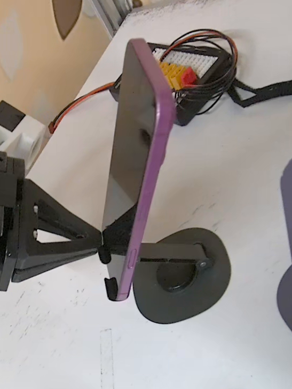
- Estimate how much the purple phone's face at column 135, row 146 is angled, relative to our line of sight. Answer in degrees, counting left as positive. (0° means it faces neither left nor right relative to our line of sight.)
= 73
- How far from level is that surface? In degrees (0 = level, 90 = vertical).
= 49 deg
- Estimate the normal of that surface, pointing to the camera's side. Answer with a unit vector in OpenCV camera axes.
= [-0.95, -0.03, -0.32]
